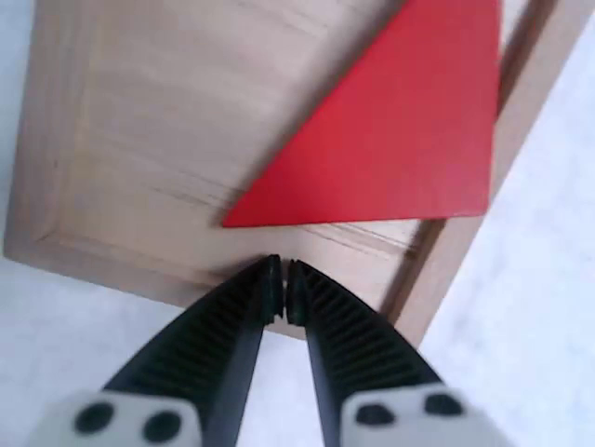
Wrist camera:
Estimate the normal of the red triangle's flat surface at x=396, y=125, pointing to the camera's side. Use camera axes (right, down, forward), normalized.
[0.01, 0.26, -0.97]

